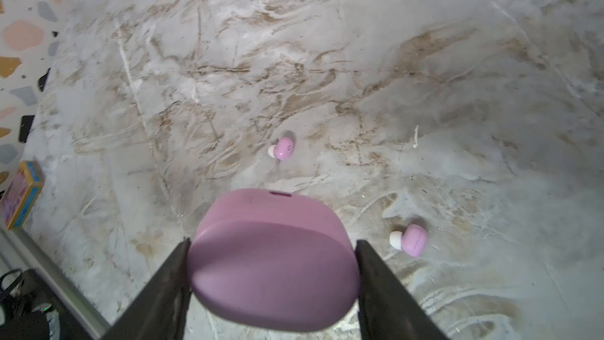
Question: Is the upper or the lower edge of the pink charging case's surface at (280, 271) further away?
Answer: Lower

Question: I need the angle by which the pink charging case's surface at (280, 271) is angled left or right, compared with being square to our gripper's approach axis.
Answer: Left by 3 degrees

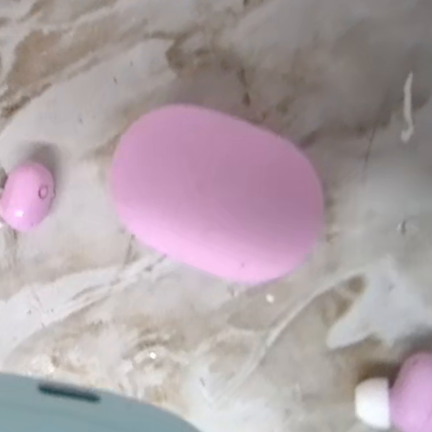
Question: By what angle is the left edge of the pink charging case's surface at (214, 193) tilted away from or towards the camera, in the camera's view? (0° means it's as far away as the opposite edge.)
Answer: Away by 5 degrees

